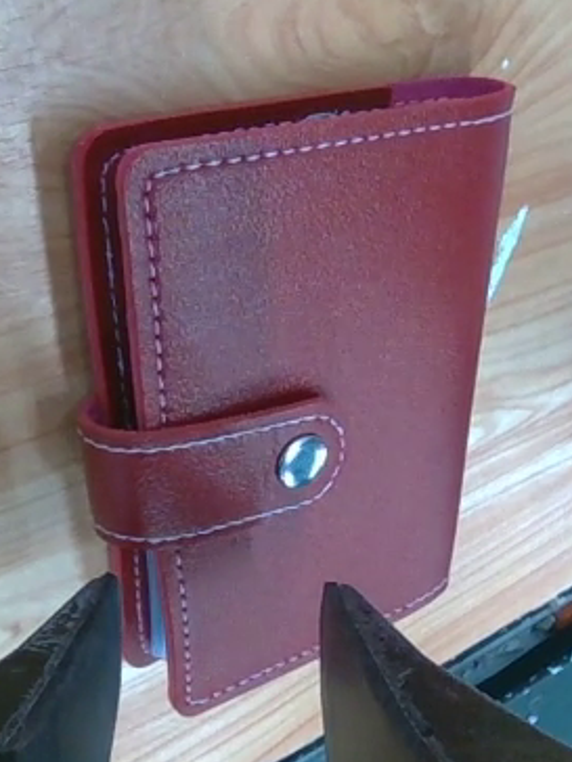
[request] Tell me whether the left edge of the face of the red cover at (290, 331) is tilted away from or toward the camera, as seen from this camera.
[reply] toward
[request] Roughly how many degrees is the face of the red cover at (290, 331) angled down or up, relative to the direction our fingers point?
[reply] up by 21 degrees
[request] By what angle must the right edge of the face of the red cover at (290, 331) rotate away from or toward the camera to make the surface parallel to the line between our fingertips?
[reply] turn it toward the camera by 31 degrees
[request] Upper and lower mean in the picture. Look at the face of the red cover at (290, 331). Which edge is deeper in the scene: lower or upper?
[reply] lower
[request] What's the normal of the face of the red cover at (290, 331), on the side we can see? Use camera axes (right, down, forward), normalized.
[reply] (0.56, 0.35, -0.75)
